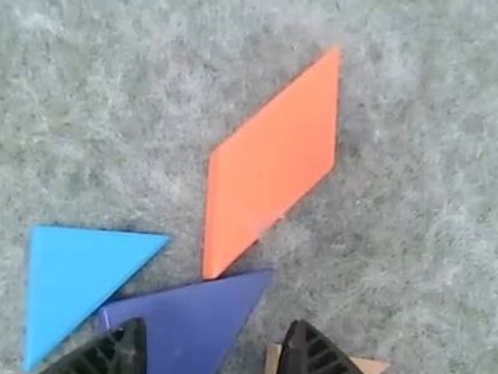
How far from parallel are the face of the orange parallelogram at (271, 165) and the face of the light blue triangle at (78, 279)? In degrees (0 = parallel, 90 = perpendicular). 2 deg.
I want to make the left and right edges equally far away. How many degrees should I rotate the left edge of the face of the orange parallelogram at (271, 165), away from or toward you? Turn it away from me by 23 deg.
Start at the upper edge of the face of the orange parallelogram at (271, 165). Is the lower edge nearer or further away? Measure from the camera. Nearer.
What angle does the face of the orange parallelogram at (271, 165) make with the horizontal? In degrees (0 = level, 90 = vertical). 1 deg.
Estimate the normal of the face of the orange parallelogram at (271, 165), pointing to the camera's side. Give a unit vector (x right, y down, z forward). (0.36, -0.15, -0.92)
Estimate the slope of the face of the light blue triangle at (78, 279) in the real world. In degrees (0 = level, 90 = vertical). 1 deg.
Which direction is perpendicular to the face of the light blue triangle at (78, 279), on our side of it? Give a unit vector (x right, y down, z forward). (0.39, -0.13, -0.91)
